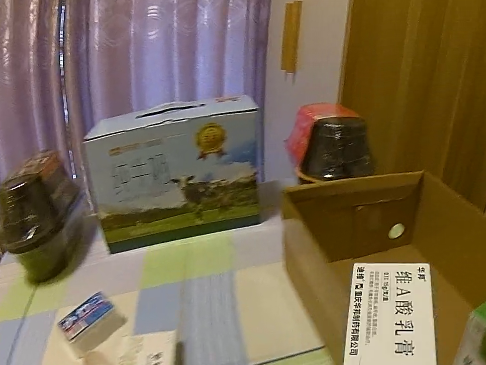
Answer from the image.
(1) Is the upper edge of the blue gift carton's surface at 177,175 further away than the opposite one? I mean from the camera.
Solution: no
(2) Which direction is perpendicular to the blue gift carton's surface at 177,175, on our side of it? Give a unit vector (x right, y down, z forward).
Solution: x=0.13, y=0.39, z=-0.91
